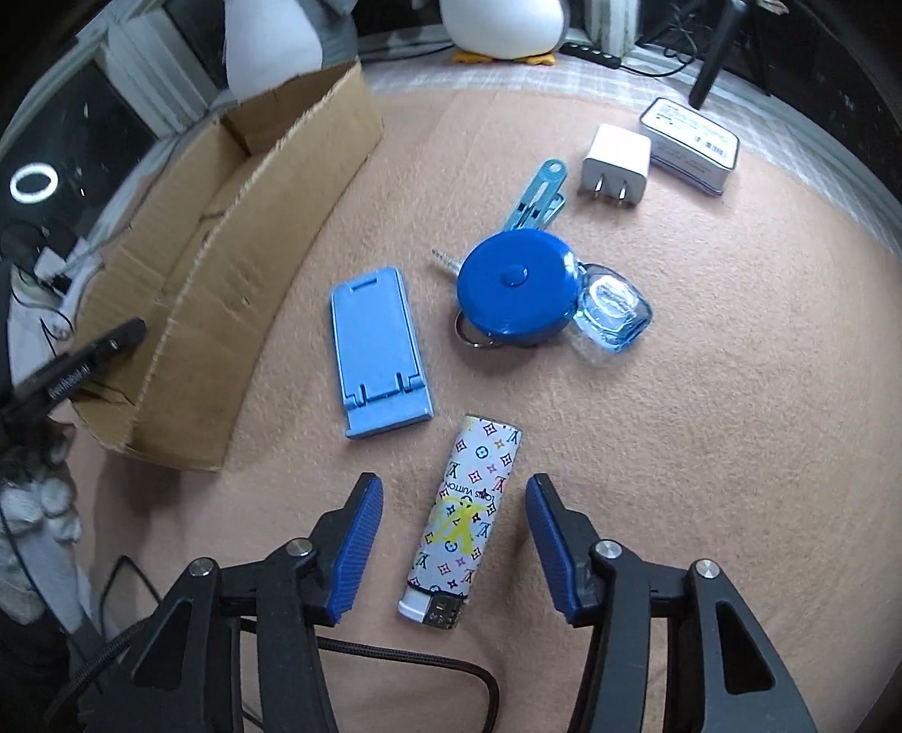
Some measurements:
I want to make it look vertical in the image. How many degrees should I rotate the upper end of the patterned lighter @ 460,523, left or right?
turn it left by 19 deg
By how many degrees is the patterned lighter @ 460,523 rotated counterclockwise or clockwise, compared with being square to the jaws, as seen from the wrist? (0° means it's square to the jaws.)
clockwise by 20 deg
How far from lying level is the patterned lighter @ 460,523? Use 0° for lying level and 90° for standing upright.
0 deg
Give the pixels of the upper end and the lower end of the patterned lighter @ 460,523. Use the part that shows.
493,420 and 424,624
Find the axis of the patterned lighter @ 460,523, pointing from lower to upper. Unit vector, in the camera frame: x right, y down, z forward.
(0.31, -0.91, 0.27)
